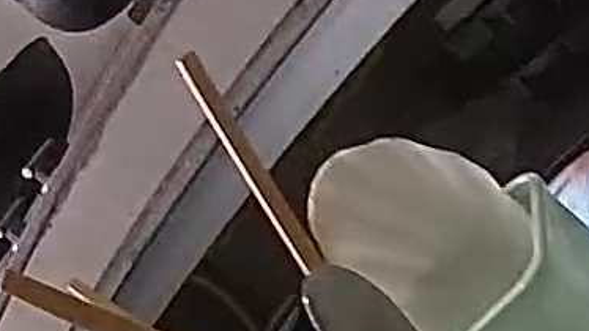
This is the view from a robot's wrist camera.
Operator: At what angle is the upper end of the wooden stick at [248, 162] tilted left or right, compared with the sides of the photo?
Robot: 32° left
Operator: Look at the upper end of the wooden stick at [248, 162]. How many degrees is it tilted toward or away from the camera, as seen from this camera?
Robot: 6° away
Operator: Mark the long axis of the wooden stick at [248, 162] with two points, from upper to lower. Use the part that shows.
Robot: [183, 56] and [315, 267]
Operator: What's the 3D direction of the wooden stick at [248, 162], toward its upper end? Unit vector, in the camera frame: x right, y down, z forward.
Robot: [-0.55, -0.83, 0.07]
